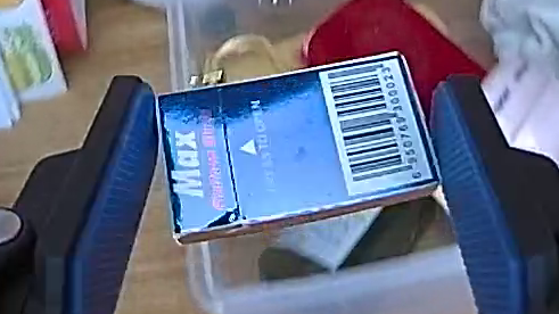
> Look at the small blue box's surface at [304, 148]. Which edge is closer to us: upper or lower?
lower
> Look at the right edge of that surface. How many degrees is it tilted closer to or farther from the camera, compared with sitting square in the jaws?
4° closer
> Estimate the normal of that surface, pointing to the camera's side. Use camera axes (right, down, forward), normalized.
[-0.08, -0.40, -0.91]
